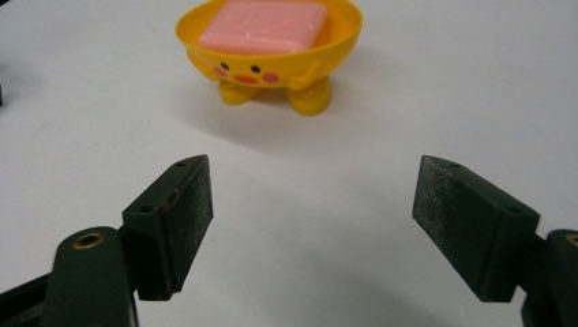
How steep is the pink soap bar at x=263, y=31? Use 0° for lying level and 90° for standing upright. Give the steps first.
Ends: right x=326, y=29; left x=198, y=34
Axis, left to right (right, down, forward): x=0.98, y=0.04, z=-0.19
Up: x=-0.18, y=-0.54, z=-0.82
Result: 3 degrees
